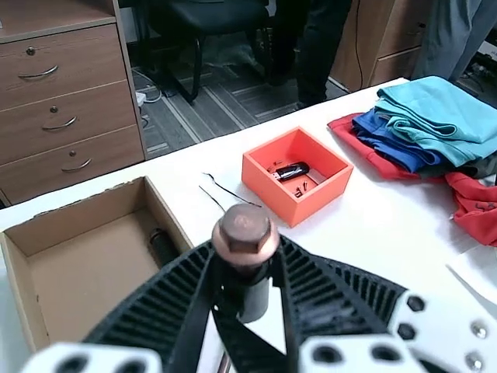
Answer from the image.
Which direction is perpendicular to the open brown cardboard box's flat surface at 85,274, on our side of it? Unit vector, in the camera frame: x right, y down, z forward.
[0.06, -0.66, -0.75]

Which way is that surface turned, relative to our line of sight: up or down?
up

